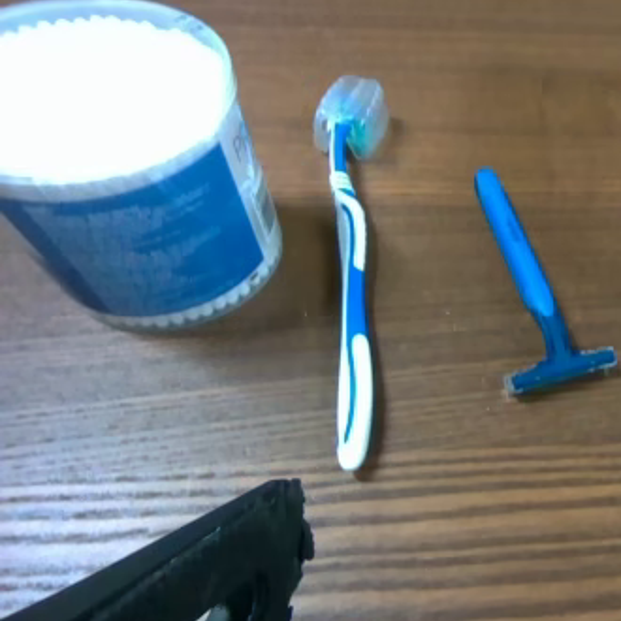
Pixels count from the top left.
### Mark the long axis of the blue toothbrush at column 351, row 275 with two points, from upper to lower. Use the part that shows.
column 343, row 76 and column 360, row 469

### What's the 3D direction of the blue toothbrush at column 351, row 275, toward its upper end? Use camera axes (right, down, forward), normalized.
(0.00, -0.84, 0.55)

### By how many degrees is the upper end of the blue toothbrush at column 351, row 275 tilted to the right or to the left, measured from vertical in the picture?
2° left.

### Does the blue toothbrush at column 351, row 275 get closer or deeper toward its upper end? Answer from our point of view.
Deeper.

